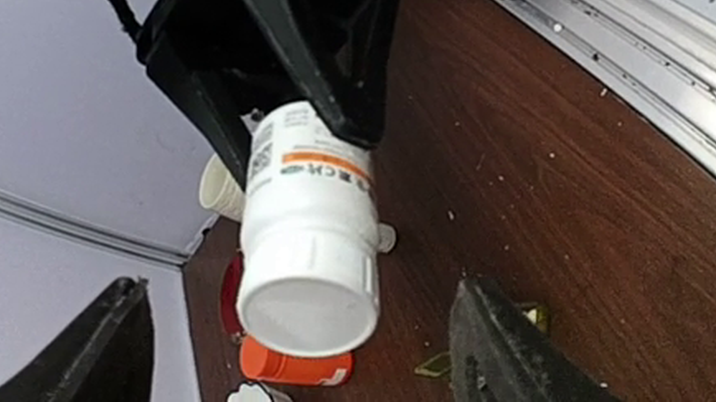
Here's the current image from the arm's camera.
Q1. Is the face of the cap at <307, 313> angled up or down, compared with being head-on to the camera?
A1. down

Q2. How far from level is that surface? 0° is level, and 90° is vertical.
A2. 72 deg

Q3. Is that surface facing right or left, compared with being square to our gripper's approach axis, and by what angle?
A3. left by 4 deg

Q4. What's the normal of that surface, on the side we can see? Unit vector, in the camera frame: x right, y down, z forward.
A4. [0.02, 0.63, -0.77]

